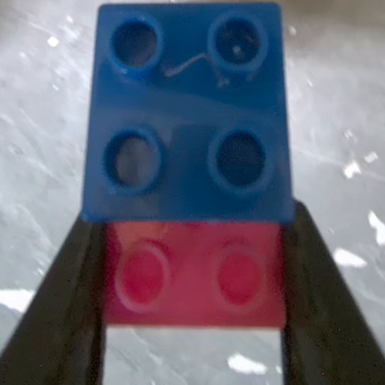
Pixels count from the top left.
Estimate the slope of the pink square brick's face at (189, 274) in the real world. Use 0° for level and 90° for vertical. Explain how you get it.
Normal (right, down, forward): [-0.03, 0.31, -0.95]
Up: [-0.12, 0.62, -0.77]
Result: 21°
